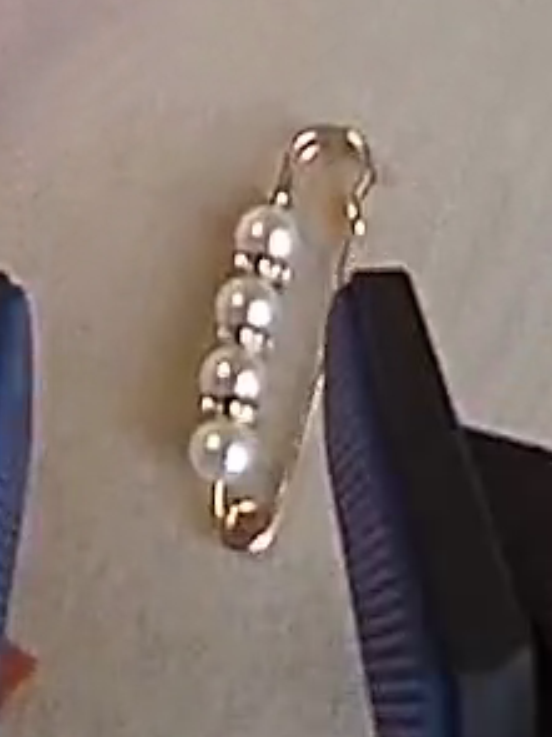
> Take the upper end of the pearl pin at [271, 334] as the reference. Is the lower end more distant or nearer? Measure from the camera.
Nearer
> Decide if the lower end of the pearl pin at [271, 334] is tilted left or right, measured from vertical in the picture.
Left
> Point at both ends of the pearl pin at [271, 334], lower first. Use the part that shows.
[216, 546] and [324, 120]
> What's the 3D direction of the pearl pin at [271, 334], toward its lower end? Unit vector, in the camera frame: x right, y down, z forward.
[-0.22, 0.92, -0.32]
